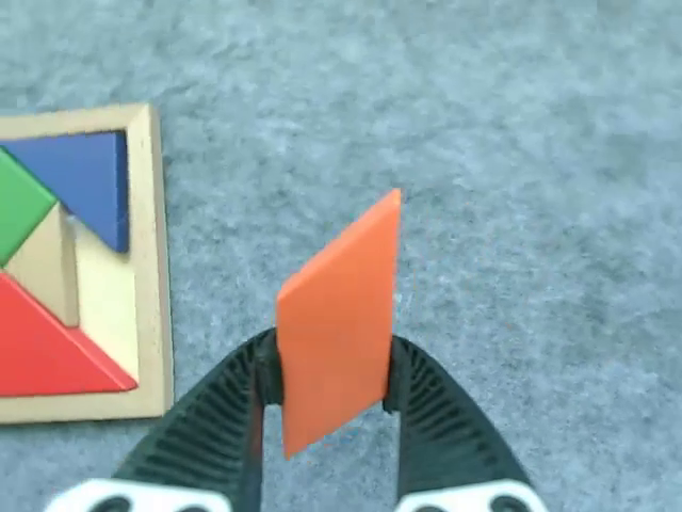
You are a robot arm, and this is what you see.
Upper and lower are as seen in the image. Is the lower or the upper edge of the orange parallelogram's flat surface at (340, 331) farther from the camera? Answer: lower
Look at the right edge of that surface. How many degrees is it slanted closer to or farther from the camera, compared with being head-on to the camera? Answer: closer by 3 degrees
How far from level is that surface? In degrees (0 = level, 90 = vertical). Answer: 22 degrees
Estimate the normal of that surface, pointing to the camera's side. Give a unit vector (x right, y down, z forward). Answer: x=-0.05, y=0.31, z=-0.95
